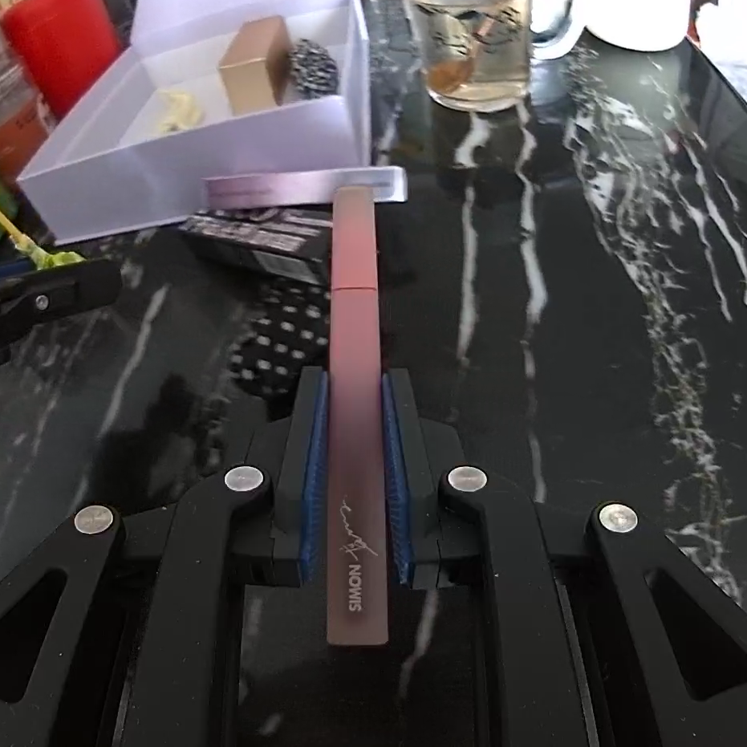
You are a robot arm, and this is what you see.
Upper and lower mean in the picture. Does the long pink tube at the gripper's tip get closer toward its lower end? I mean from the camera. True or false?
true

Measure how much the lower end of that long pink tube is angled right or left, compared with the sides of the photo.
1 deg right

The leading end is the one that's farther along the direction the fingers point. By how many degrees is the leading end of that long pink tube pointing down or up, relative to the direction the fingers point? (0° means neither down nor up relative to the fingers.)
37 deg up

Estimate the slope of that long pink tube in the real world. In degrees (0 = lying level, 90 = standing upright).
7 deg

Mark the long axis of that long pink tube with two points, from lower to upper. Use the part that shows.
(357,646) and (351,186)

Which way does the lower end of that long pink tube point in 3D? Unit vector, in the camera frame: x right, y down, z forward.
x=0.03, y=0.92, z=-0.40

